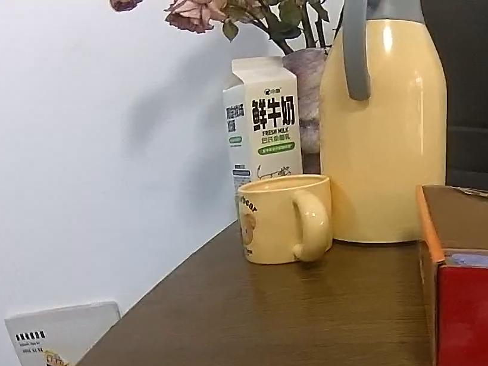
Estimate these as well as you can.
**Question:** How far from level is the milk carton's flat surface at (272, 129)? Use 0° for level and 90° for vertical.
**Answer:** 89 degrees.

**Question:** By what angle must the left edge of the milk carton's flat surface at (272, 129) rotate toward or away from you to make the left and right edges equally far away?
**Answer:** Turn it away from me by 26 degrees.

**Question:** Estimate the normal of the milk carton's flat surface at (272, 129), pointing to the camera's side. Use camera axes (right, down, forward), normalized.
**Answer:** [0.39, 0.04, -0.92]

